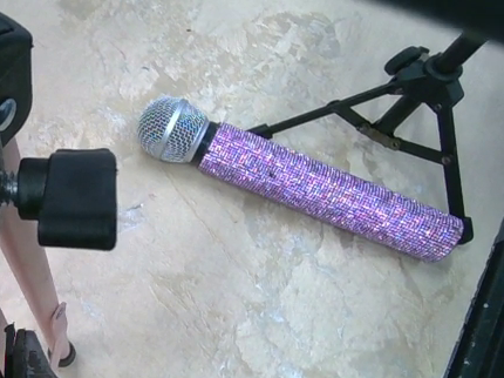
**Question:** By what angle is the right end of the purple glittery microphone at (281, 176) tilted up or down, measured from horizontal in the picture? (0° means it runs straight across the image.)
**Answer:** 22° down

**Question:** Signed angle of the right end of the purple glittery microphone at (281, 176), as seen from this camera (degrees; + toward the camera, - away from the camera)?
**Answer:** -11

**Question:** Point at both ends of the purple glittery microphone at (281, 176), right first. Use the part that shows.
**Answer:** (454, 247) and (140, 118)

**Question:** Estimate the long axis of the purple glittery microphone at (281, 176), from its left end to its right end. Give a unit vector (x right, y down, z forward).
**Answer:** x=0.89, y=0.42, z=0.15

